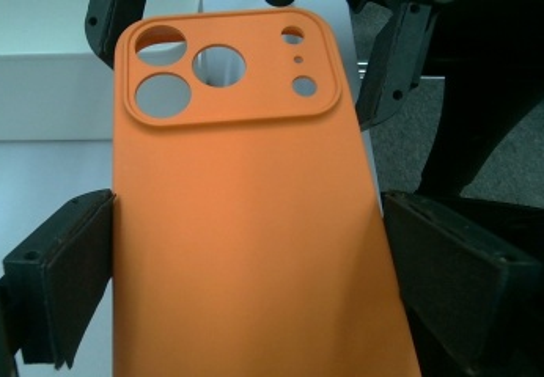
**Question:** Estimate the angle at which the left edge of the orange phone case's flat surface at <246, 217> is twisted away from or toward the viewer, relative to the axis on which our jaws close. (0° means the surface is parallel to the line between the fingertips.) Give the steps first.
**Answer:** Normal (right, down, forward): x=0.17, y=-0.32, z=-0.93
Line between the fingertips: x=0.98, y=0.00, z=0.18
Result: 0 deg

